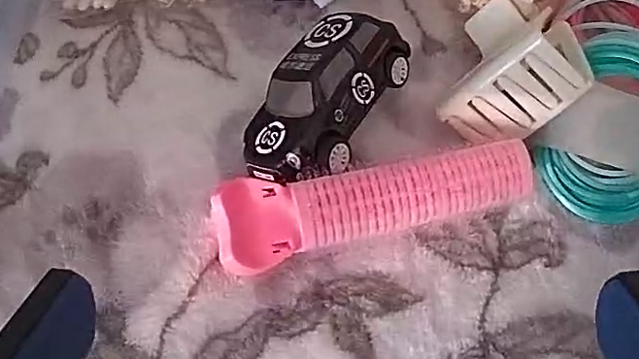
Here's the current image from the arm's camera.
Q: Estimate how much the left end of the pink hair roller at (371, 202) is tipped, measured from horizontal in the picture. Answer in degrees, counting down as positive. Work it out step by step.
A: Ends: left (211, 237); right (530, 161)
Result: 13
